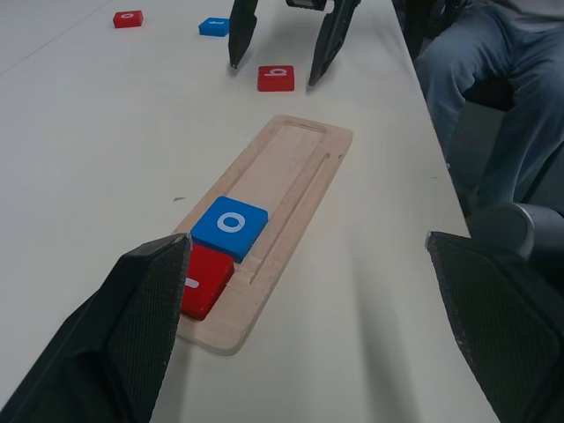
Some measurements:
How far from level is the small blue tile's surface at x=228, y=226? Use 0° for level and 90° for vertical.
4 deg

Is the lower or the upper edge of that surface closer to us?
the lower edge

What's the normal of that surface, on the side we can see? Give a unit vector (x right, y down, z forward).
(0.08, -0.70, -0.71)

